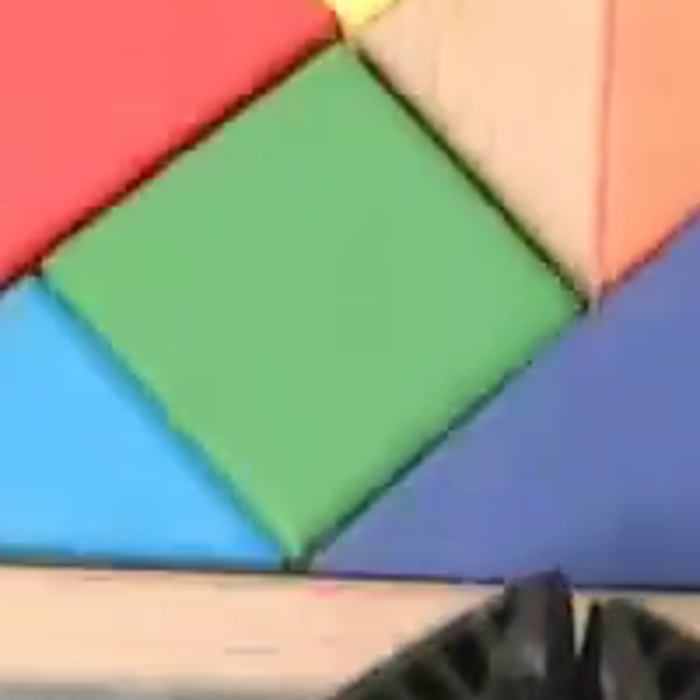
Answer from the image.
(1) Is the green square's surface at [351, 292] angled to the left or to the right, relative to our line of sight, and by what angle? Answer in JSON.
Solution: {"direction": "left", "degrees": 1}
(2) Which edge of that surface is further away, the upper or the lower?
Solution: The upper edge.
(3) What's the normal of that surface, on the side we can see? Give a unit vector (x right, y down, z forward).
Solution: (-0.01, -0.23, -0.97)
